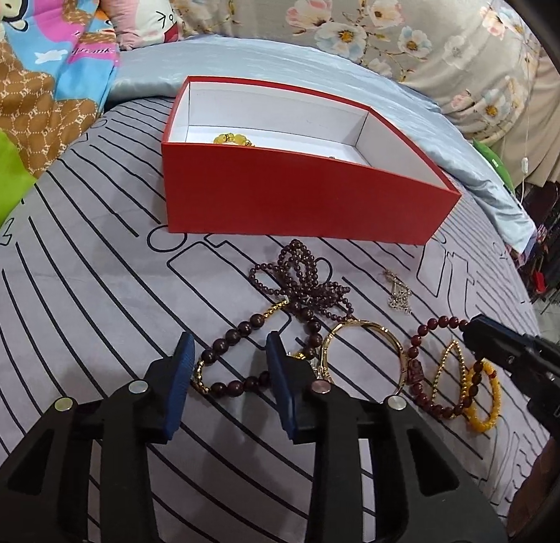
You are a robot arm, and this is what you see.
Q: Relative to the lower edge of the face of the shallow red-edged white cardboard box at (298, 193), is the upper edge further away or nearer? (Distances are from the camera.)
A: Nearer
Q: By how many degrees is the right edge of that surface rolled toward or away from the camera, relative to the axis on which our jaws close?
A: 3 deg away
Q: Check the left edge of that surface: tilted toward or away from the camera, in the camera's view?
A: Toward
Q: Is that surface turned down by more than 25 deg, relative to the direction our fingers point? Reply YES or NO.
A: YES
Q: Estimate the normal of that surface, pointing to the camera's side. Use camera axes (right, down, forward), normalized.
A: (0.16, 0.83, -0.53)
